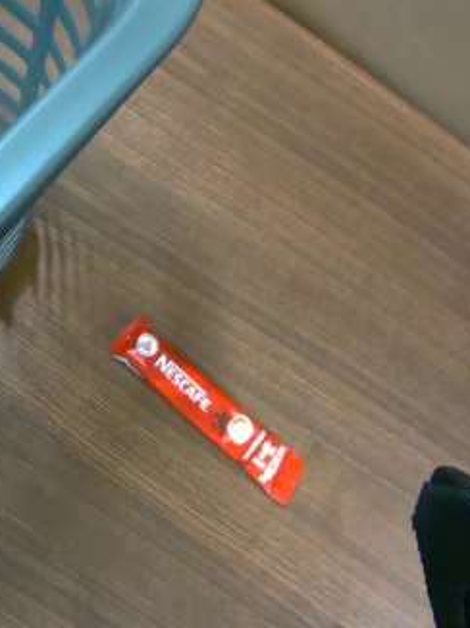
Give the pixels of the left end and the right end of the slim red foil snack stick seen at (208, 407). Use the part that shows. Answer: (123, 331) and (299, 489)
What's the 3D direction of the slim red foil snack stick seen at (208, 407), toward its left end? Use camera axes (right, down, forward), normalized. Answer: [-0.74, -0.66, -0.13]
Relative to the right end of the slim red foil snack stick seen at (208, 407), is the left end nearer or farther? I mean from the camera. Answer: Nearer.
